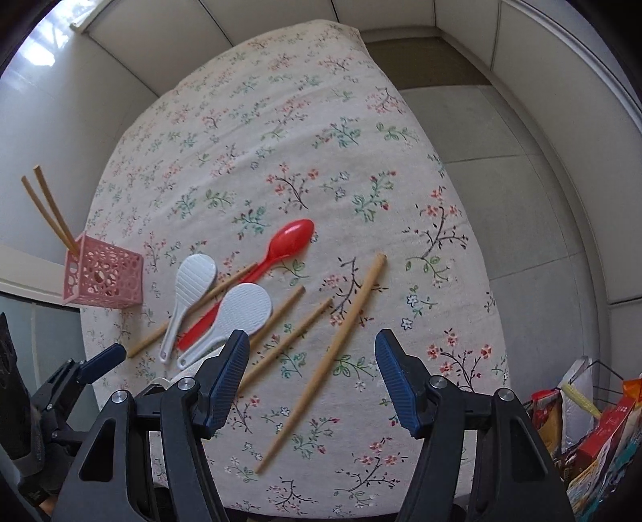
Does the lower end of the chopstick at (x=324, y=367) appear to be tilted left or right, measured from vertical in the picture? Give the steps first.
Ends: lower (x=257, y=474); upper (x=382, y=253)
Result: Left.
